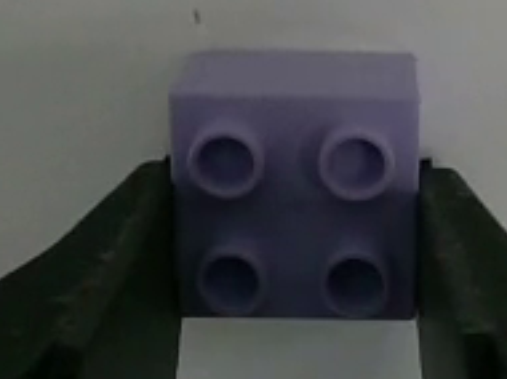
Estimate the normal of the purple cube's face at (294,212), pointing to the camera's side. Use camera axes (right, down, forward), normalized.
(-0.12, 0.30, -0.95)
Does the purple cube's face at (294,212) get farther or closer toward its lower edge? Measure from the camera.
farther
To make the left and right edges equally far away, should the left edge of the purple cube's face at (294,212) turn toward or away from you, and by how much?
turn it 5° toward me
